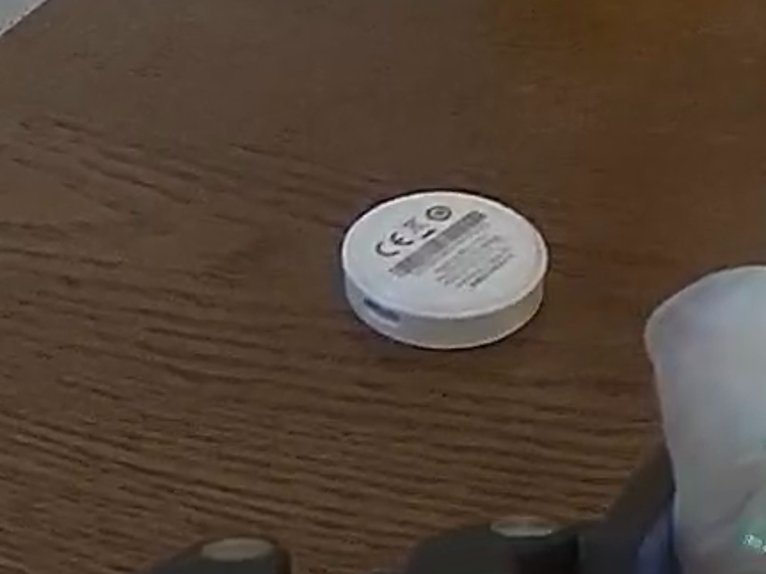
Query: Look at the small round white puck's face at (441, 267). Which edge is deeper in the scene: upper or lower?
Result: upper
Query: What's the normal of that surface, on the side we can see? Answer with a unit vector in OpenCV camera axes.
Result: x=-0.02, y=-0.76, z=-0.65
